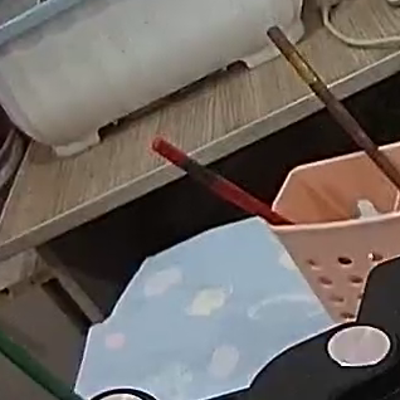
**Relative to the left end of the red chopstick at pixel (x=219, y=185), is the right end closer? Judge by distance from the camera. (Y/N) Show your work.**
Ends: right (x=289, y=227); left (x=151, y=140)
Axis, left to right (right, down, forward): x=0.79, y=0.47, z=0.39
Result: N

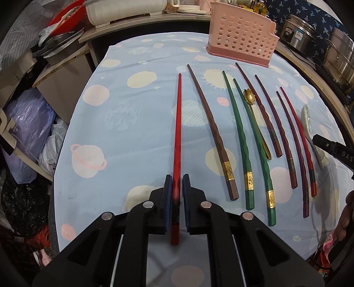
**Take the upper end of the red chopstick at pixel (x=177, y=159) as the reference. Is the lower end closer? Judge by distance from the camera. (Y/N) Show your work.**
Ends: lower (x=174, y=245); upper (x=180, y=73)
Axis, upper to lower (right, down, forward): x=-0.03, y=0.83, z=-0.56
Result: Y

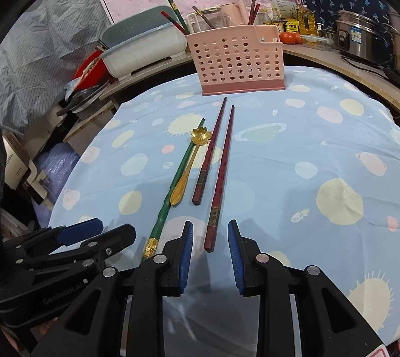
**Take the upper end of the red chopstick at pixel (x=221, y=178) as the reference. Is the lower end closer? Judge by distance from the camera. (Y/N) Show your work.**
Ends: lower (x=207, y=252); upper (x=233, y=105)
Axis, upper to lower (right, down, forward): x=-0.21, y=0.76, z=-0.62
Result: Y

